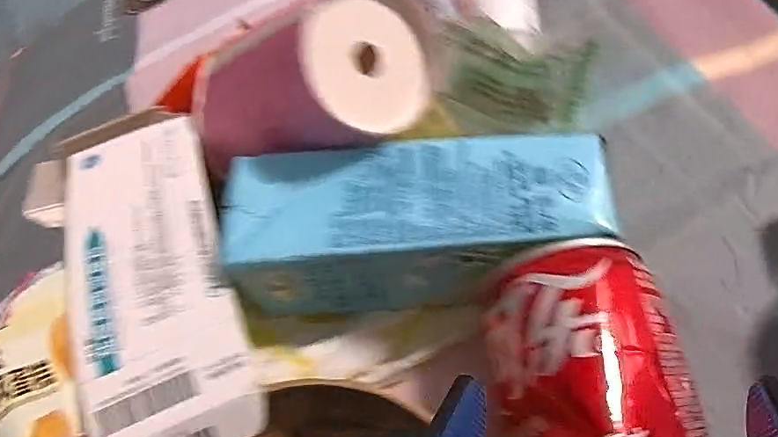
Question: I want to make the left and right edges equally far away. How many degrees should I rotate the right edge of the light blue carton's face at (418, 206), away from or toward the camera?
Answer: Turn it away from the camera by 7°

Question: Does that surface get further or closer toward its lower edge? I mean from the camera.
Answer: Closer

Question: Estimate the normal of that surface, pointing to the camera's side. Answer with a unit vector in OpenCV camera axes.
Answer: (-0.16, -0.45, -0.88)

